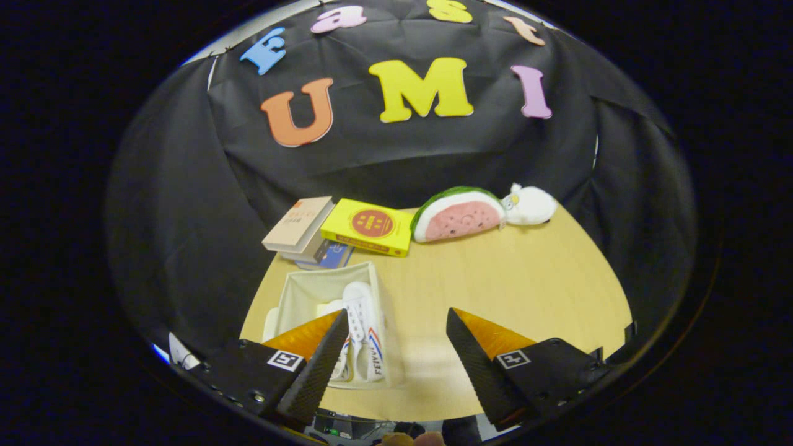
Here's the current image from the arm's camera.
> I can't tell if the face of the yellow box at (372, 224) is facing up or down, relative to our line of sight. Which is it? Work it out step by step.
Normal (right, down, forward): x=0.14, y=-0.69, z=-0.71
Result: Up
